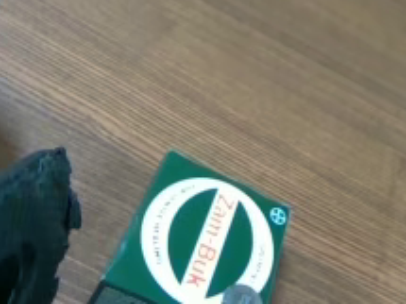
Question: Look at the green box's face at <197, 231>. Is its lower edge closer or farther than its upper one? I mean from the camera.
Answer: Closer.

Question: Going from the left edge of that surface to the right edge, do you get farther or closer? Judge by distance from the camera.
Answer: Farther.

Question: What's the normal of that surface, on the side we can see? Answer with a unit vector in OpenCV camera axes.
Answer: (0.37, -0.58, -0.73)

